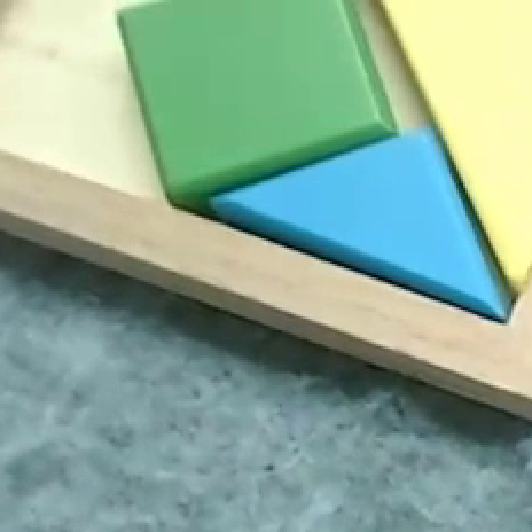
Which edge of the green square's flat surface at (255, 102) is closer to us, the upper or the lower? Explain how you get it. Normal (right, down, forward): [-0.34, -0.47, -0.81]
Result: the lower edge
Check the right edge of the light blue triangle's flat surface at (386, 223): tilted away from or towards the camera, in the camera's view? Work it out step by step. Normal (right, down, forward): [-0.33, -0.47, -0.82]
Result: towards the camera
